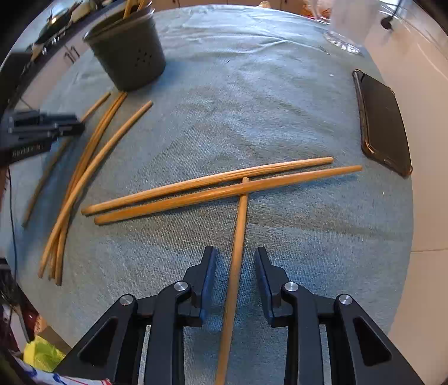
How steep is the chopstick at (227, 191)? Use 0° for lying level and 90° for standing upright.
1 degree
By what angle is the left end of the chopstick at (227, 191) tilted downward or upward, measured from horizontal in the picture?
down by 12 degrees
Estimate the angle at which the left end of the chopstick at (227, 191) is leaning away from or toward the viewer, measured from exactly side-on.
0 degrees
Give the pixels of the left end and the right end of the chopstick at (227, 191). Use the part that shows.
(94, 222) and (361, 167)
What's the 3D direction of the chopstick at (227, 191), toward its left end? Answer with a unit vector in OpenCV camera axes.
(-0.98, 0.20, 0.02)
